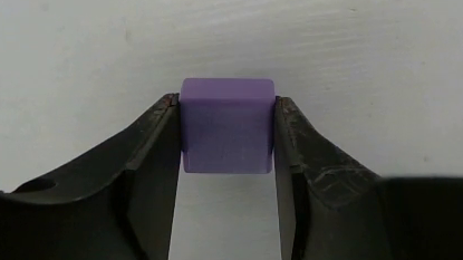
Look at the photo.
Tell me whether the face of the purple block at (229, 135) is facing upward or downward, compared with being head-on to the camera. Downward
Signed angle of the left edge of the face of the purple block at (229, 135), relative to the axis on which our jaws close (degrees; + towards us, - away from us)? -1
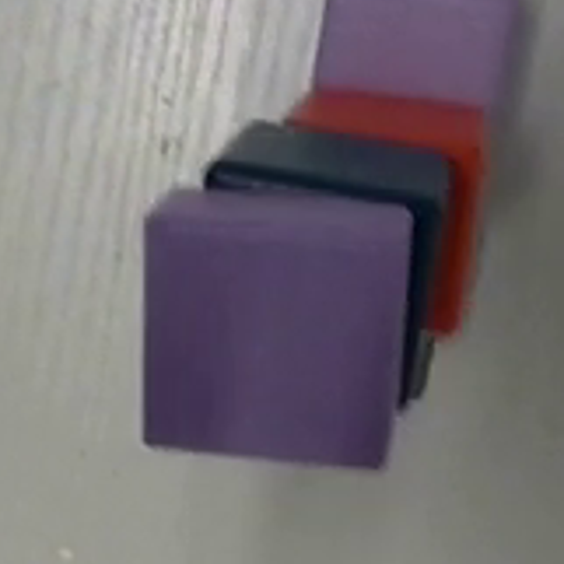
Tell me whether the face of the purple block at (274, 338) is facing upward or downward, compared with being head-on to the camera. Downward
